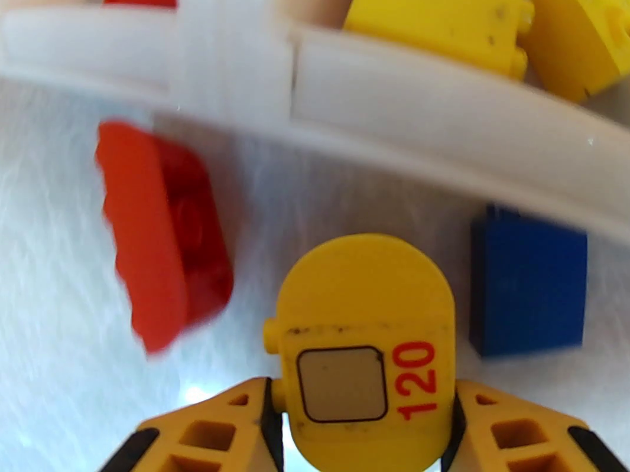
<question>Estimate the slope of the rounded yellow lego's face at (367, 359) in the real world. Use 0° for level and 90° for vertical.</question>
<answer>3 degrees</answer>
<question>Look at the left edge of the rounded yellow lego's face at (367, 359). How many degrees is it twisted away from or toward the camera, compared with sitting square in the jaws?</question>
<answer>2 degrees away</answer>
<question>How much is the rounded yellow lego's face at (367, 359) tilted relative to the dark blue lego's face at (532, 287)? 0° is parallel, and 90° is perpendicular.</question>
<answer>3 degrees</answer>
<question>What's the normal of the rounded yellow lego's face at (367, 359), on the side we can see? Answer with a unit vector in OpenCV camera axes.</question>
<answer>(-0.13, -0.01, -0.99)</answer>
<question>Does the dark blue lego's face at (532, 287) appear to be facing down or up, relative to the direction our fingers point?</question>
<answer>up</answer>
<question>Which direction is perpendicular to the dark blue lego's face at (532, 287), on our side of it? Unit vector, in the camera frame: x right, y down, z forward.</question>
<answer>(-0.16, 0.03, -0.99)</answer>
